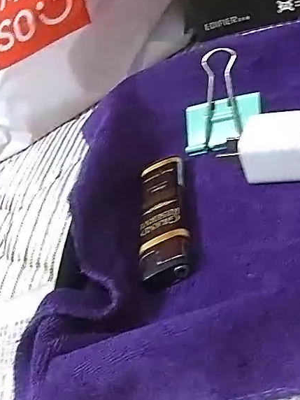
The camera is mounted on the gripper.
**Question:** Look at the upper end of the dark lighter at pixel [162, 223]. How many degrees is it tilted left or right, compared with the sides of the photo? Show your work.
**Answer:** Ends: upper [162, 156]; lower [166, 289]
Result: 2 degrees left

